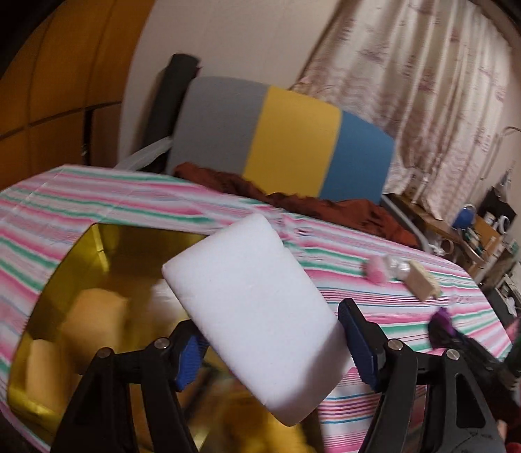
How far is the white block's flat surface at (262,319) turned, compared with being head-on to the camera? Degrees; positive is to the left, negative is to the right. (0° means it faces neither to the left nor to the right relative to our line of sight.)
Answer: -17
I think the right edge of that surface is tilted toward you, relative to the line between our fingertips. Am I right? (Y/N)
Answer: N
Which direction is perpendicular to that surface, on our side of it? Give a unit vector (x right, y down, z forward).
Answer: (0.28, -0.39, -0.87)
